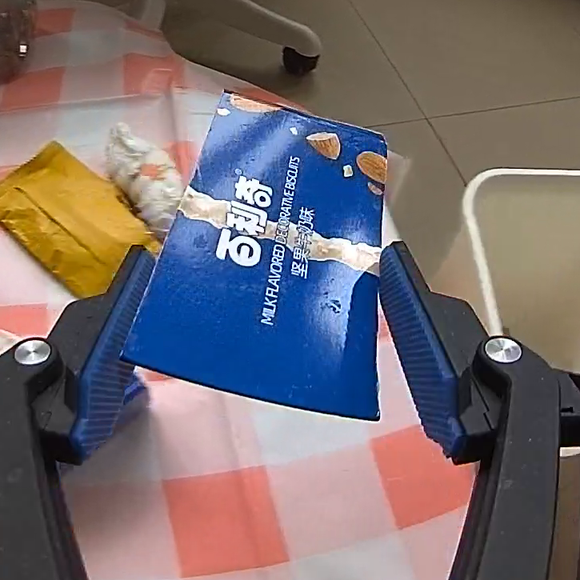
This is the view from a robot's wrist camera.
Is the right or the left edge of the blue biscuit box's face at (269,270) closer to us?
the left edge
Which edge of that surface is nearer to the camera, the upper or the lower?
the lower edge
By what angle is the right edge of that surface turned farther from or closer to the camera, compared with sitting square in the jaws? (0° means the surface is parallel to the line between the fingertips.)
farther from the camera by 14°
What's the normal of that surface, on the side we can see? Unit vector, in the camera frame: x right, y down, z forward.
[0.29, -0.46, -0.84]
